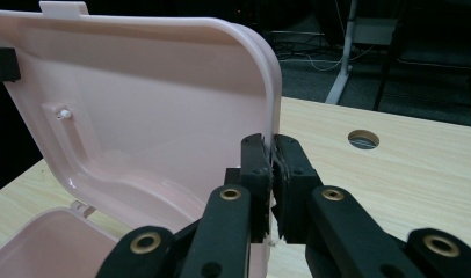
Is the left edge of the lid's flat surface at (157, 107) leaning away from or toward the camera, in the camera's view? Away
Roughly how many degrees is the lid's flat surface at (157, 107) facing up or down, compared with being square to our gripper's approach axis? 9 degrees down
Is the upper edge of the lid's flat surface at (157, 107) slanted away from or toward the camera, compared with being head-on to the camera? Toward
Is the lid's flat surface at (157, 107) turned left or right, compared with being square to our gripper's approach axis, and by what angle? 27 degrees left
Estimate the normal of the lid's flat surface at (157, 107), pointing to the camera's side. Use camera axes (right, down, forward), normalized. (-0.48, 0.40, -0.78)
